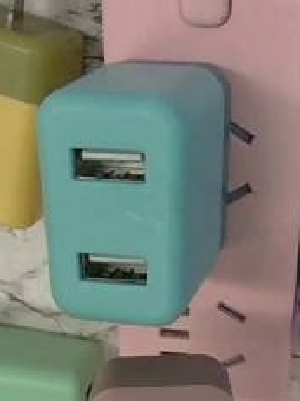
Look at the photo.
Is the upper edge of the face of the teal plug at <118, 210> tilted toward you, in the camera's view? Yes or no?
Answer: yes
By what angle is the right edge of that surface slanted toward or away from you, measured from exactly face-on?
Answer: toward by 18°
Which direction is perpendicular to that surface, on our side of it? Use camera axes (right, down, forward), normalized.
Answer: (-0.27, 0.26, -0.93)
